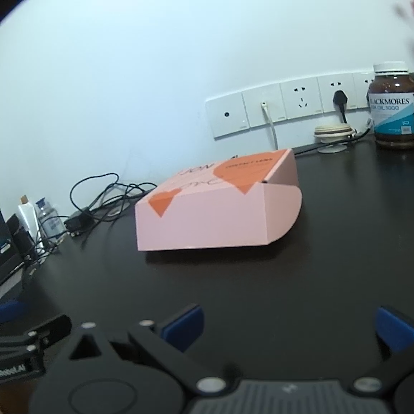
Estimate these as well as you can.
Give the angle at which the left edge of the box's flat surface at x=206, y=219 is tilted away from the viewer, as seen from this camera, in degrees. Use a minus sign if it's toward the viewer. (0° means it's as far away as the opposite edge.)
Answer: 33
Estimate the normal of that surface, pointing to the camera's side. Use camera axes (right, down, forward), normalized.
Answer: x=-0.54, y=0.02, z=-0.84
